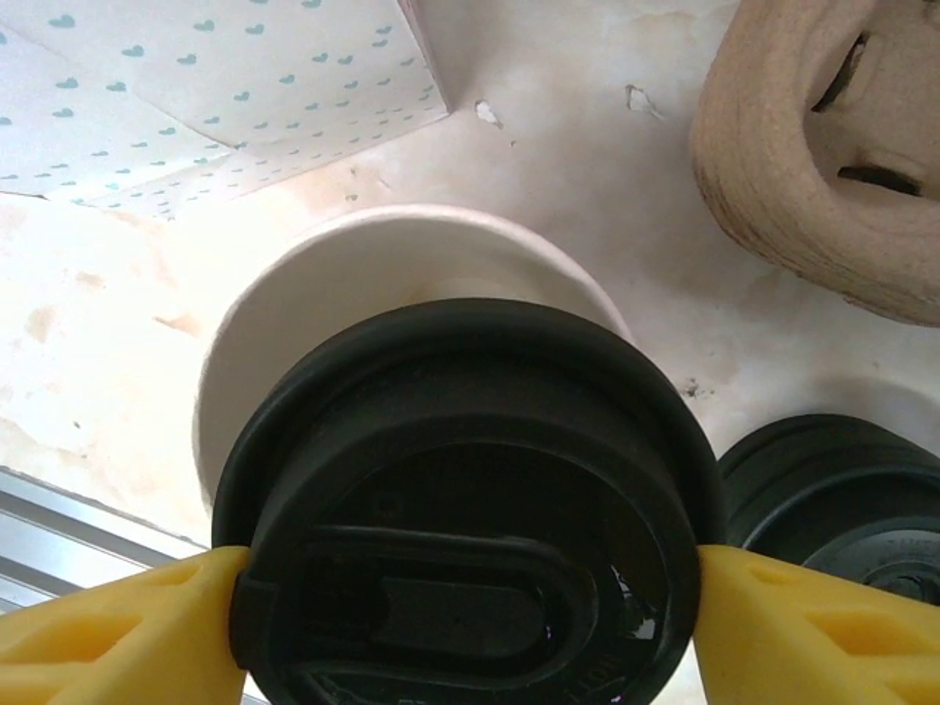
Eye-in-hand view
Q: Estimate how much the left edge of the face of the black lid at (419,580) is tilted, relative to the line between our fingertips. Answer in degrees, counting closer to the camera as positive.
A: 2
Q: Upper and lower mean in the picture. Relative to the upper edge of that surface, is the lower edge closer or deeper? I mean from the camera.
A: Deeper
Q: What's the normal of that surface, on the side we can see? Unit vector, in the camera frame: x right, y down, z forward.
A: [0.04, 0.30, -0.95]
